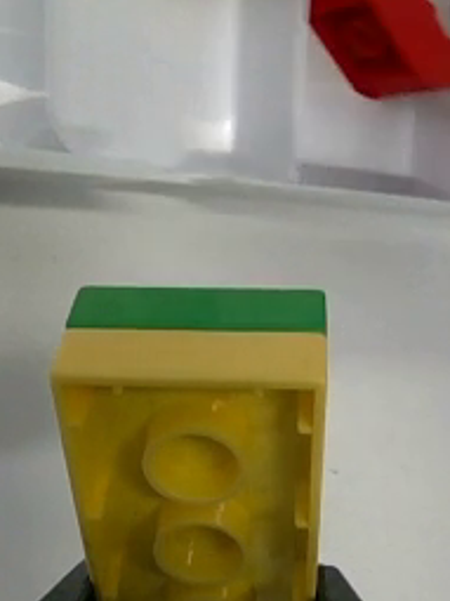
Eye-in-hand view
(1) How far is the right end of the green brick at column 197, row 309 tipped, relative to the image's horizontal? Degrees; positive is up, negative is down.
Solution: -1
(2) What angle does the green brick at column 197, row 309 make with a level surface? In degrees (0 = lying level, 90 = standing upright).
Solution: 37 degrees
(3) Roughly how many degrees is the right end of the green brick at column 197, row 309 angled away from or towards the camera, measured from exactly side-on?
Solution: 4 degrees towards
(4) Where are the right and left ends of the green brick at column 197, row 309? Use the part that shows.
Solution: column 326, row 311 and column 66, row 307
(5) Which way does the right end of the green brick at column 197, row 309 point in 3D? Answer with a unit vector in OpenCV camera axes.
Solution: x=1.00, y=0.01, z=-0.04
